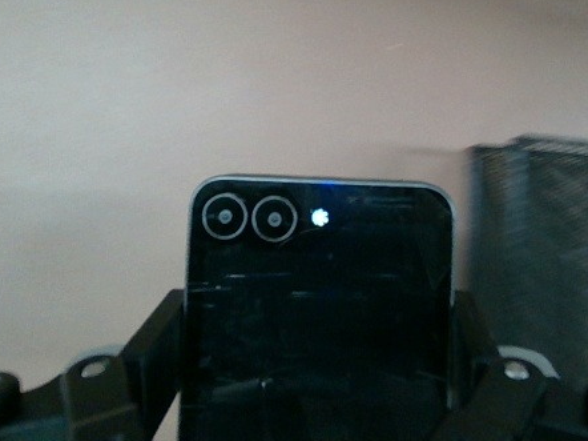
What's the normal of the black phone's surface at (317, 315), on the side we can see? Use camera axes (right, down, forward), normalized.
(-0.11, 0.10, -0.99)
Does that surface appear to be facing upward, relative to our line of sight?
no
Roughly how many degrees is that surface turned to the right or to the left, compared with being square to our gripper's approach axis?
0 degrees
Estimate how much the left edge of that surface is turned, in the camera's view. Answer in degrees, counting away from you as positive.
4
